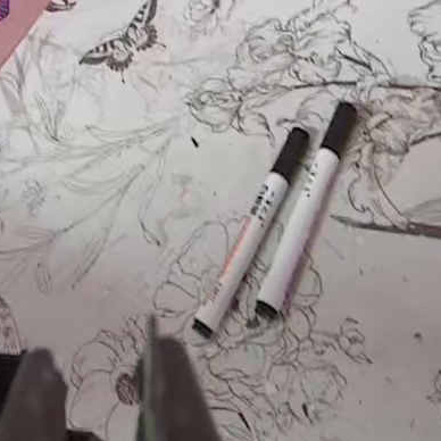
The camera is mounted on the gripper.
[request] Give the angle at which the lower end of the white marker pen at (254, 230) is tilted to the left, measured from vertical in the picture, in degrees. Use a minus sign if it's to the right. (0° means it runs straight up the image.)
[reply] 26
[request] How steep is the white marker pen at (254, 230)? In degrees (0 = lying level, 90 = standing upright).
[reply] 0 degrees
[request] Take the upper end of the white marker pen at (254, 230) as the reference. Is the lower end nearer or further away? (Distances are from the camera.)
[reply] nearer
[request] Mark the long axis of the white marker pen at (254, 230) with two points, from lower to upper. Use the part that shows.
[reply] (203, 336) and (303, 129)
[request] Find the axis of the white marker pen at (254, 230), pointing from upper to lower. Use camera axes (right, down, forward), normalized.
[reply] [-0.48, 0.84, -0.25]
